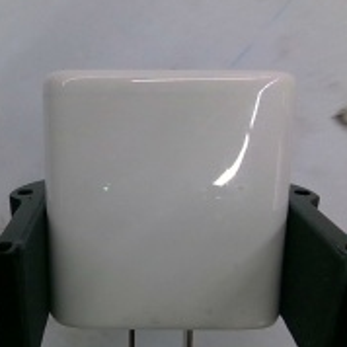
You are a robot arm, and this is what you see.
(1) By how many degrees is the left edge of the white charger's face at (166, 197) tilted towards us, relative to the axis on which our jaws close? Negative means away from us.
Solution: -2
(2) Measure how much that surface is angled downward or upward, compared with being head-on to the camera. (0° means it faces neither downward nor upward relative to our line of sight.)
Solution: 7° down
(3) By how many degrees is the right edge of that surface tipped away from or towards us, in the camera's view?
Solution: 4° away
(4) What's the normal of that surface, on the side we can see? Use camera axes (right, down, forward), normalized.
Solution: (0.09, 0.06, -0.99)
